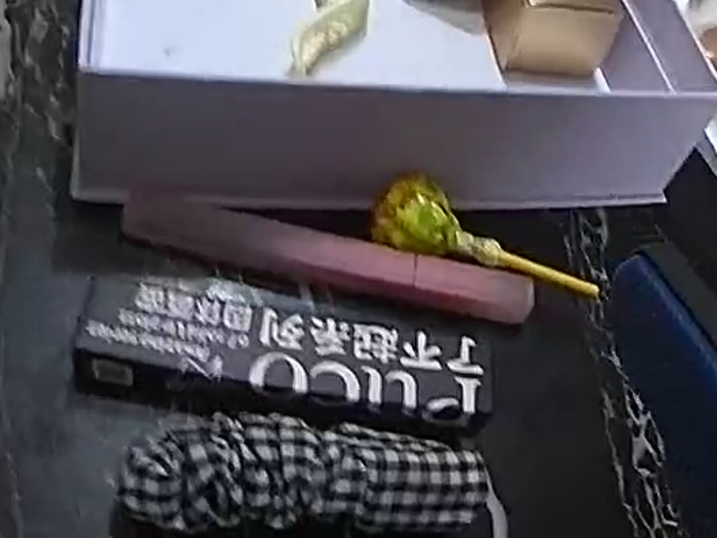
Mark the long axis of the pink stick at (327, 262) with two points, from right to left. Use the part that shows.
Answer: (534, 302) and (123, 211)
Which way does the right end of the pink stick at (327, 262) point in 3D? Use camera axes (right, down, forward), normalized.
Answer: x=0.97, y=0.22, z=0.11
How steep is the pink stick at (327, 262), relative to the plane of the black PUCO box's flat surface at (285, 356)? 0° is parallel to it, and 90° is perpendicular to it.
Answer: 1 degree
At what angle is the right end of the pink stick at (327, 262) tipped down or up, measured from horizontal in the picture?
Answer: 13 degrees down
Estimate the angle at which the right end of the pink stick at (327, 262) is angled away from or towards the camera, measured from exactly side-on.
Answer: 4 degrees away
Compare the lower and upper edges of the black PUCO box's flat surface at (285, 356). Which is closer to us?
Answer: lower
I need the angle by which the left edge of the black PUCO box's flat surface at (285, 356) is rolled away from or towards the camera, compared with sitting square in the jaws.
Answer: 8 degrees towards
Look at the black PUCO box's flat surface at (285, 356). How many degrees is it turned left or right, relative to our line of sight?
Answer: 11 degrees right
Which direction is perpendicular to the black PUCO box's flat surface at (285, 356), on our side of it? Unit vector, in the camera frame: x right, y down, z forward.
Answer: x=0.23, y=-0.52, z=-0.82
